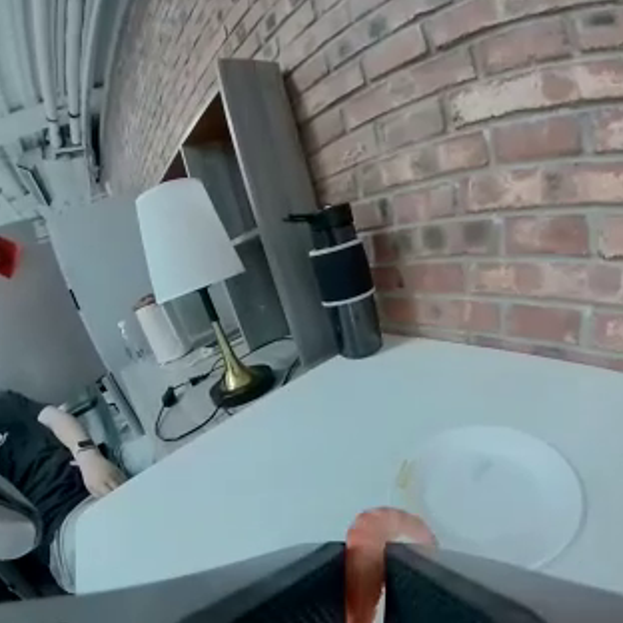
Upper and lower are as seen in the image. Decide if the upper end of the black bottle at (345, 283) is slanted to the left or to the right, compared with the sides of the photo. left
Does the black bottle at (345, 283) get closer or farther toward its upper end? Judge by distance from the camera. closer
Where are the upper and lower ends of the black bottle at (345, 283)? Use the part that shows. (325, 206) and (363, 356)
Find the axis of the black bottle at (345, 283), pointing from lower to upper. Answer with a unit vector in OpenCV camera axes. x=-0.28, y=-0.94, z=-0.19
